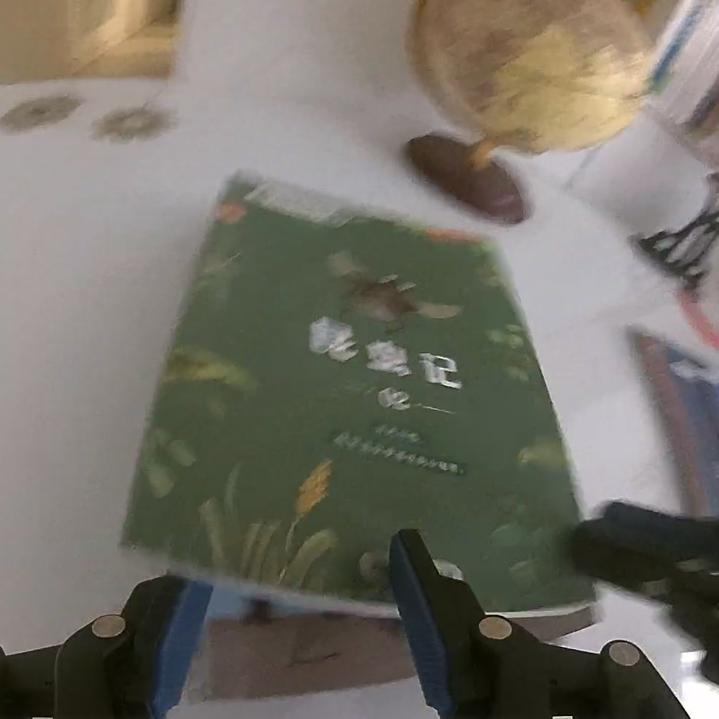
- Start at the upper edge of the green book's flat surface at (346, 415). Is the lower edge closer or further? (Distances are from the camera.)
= Closer.
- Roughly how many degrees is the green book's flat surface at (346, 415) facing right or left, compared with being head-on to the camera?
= Right by 20 degrees.
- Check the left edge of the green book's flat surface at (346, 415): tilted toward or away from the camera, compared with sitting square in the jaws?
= Toward the camera.
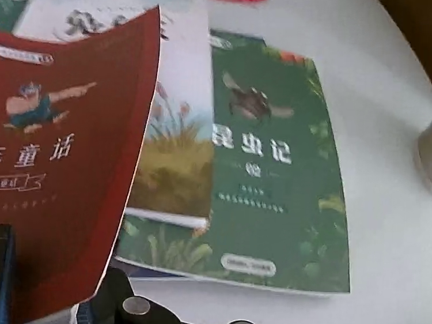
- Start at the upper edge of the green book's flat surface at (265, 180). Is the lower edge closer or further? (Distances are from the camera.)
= Closer.
